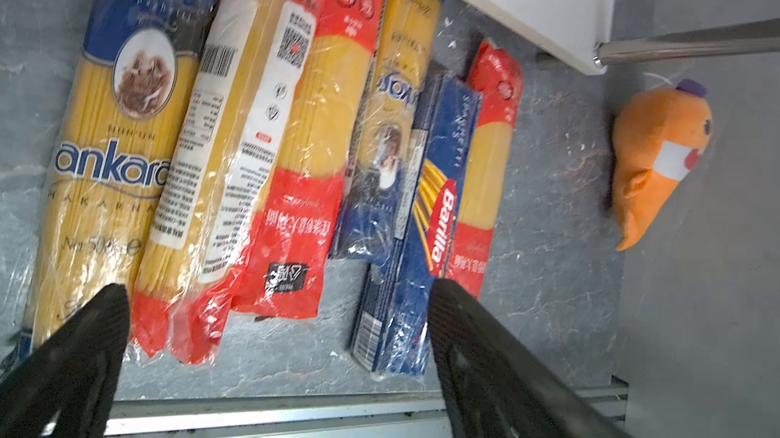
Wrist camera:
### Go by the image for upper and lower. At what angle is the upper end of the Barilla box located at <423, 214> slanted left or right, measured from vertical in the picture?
14° right

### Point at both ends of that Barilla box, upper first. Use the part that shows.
<458, 69> and <384, 379>

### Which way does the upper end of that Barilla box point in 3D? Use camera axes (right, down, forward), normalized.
[0.30, -0.95, -0.02]

